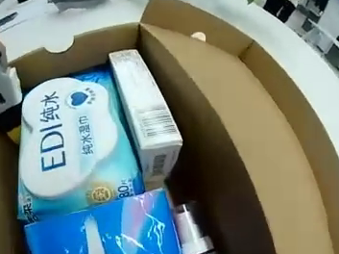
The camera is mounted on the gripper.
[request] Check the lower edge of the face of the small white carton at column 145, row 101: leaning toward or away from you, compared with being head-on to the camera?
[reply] toward
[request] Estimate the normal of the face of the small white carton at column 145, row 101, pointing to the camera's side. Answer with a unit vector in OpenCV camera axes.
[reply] (0.10, -0.59, -0.80)
